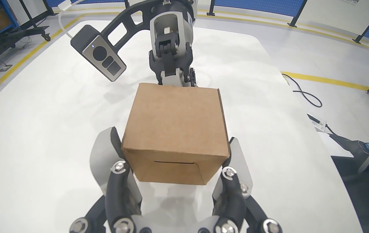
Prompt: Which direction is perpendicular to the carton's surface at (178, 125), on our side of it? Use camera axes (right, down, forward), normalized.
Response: x=0.07, y=-0.64, z=-0.76

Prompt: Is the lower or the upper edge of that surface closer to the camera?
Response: lower

